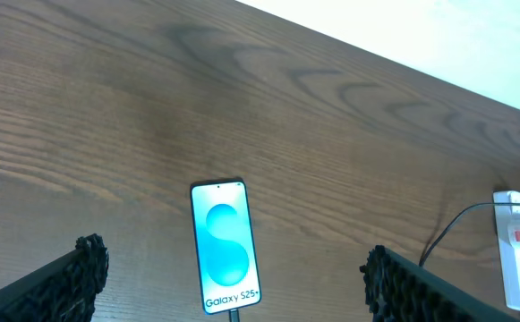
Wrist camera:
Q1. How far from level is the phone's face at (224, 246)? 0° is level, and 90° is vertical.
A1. 2°.

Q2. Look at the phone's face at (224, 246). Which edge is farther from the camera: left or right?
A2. The right edge.

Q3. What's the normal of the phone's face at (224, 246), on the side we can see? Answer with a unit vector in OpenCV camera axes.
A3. [0.35, -0.22, -0.91]

